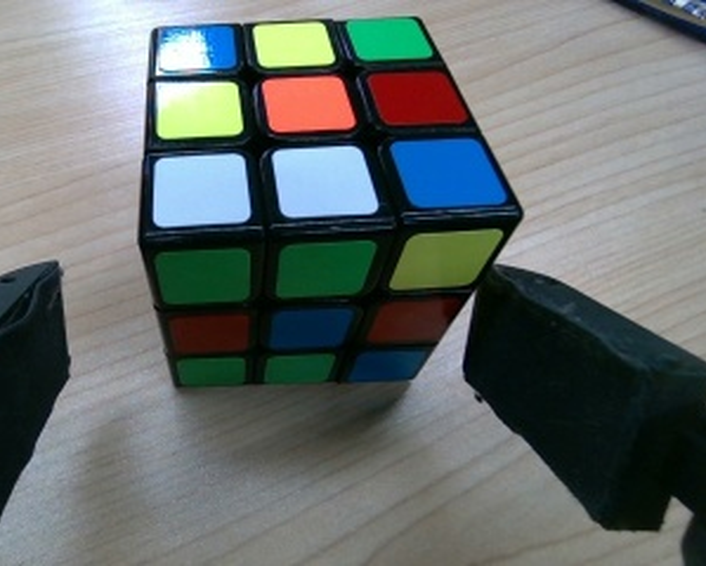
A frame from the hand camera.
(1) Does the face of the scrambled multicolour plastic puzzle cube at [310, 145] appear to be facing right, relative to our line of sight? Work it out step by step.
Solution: Normal (right, down, forward): x=0.20, y=-0.52, z=-0.83
Result: yes
